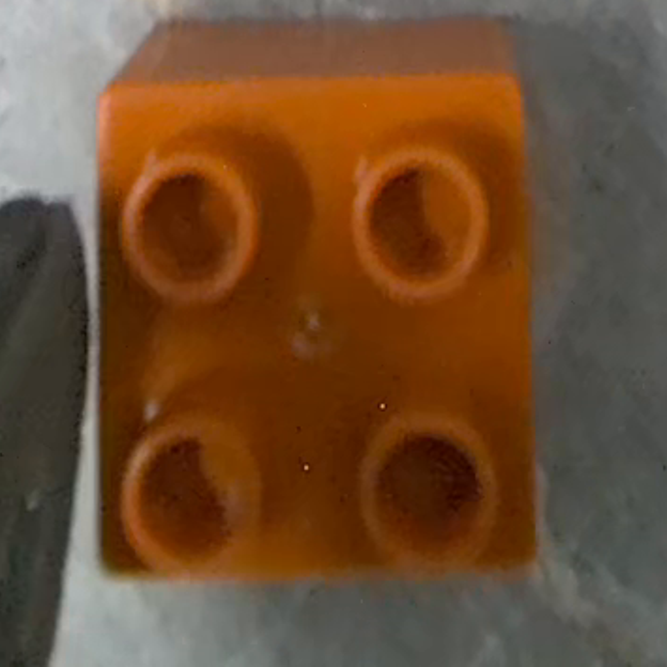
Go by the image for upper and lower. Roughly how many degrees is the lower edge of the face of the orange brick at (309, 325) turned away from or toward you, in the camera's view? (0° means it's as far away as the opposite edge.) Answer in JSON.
{"direction": "away", "degrees": 19}
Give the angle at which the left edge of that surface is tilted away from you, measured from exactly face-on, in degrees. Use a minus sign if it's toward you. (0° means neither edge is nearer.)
6
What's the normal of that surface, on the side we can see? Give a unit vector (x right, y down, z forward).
(-0.08, 0.33, -0.94)
